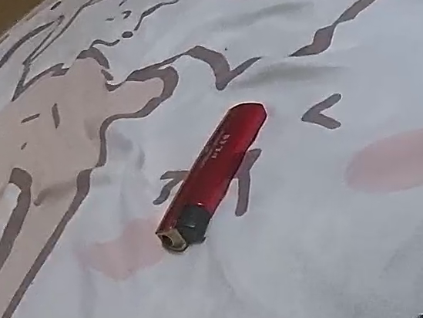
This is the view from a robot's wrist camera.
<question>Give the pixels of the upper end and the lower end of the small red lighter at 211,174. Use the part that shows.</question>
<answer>256,100 and 170,251</answer>
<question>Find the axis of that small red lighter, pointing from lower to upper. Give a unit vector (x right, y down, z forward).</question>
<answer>[0.42, -0.65, 0.63]</answer>
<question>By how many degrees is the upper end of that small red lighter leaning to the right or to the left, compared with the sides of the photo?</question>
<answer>To the right by 30°.</answer>
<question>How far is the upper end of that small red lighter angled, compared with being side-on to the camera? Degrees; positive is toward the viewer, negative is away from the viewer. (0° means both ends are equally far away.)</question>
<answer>-39</answer>
